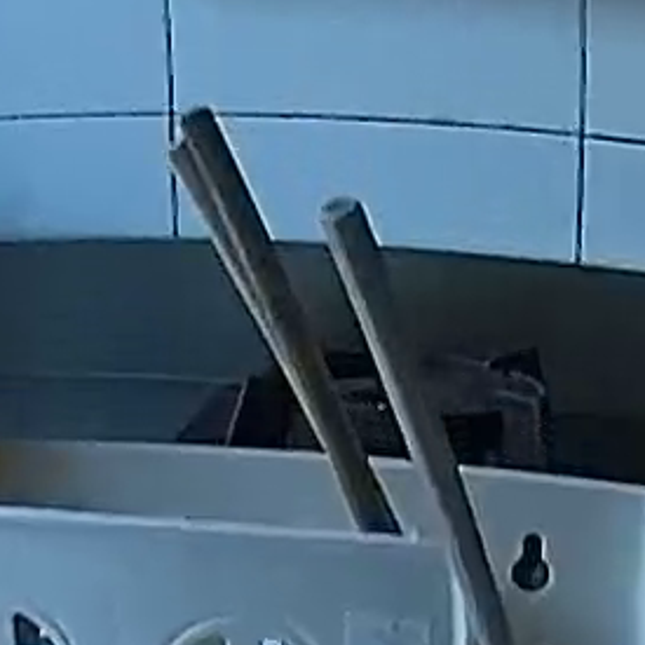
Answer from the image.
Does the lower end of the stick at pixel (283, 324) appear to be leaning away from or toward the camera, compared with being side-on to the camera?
away from the camera

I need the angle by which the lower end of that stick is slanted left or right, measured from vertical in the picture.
25 degrees right

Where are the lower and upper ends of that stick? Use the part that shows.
(381, 540) and (178, 114)

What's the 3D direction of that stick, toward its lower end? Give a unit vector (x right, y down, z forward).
(0.39, 0.90, 0.17)

